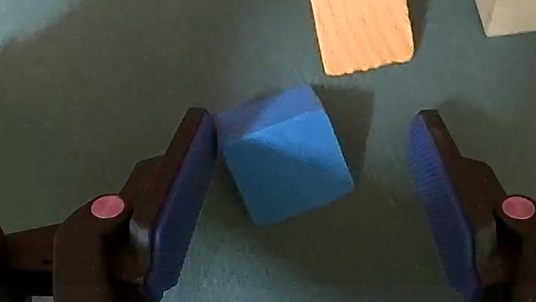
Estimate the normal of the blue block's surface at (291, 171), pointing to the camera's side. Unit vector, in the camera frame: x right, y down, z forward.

x=0.07, y=0.40, z=-0.91

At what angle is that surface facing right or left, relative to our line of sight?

8 degrees right

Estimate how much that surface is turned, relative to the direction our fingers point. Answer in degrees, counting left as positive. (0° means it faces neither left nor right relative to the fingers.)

-9

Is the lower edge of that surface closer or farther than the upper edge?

farther

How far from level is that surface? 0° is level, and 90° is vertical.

48 degrees

